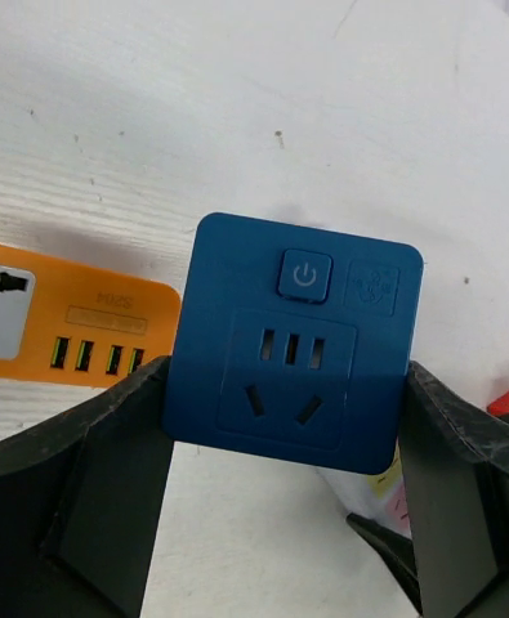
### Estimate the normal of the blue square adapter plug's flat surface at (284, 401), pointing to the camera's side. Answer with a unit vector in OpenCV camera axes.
[-0.09, -0.13, -0.99]

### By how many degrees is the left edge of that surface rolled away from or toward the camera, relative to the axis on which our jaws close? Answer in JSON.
{"direction": "toward", "degrees": 1}

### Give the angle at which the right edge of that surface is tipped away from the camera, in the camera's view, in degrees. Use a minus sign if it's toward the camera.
-2

